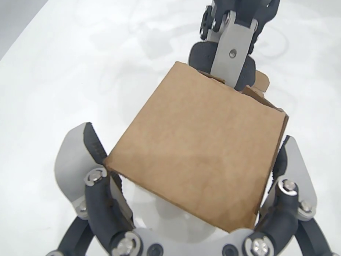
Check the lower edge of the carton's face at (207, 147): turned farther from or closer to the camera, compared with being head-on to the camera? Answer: Closer.
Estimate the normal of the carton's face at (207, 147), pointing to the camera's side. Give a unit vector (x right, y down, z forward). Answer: [0.03, -0.41, -0.91]
